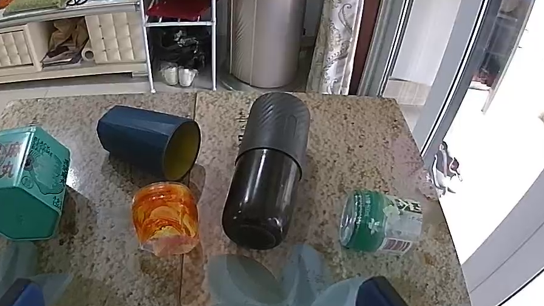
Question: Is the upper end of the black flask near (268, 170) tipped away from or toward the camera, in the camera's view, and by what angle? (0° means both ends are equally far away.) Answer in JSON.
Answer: {"direction": "away", "degrees": 35}

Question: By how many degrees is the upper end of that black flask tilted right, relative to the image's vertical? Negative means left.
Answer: 9

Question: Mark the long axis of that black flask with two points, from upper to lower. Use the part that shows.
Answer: (280, 91) and (254, 250)

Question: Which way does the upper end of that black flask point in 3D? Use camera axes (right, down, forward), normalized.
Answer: (0.13, -0.80, 0.59)

